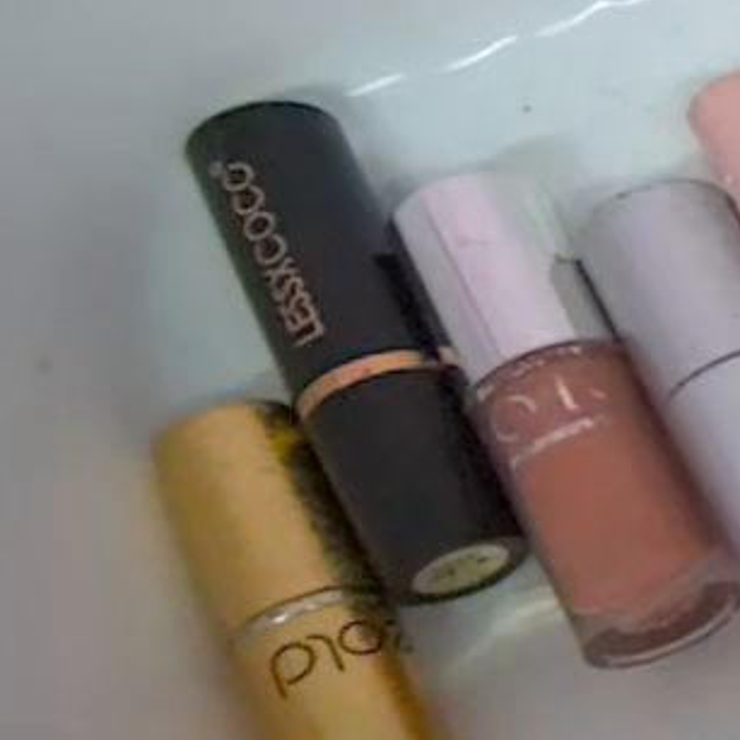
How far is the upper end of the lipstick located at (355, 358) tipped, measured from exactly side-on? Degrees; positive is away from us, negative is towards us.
28
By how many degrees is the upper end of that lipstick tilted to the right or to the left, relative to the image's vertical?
to the left by 23°
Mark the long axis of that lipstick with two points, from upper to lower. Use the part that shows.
(249, 102) and (455, 599)
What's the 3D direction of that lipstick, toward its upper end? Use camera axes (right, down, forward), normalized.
x=-0.28, y=-0.84, z=0.47
